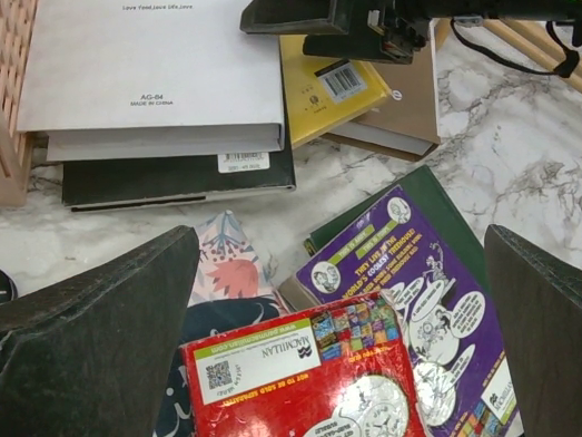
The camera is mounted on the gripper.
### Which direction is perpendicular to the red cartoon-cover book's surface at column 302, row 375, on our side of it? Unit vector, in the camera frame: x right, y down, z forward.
(0.25, -0.25, -0.94)

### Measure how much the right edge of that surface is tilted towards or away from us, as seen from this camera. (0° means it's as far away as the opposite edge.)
16° away

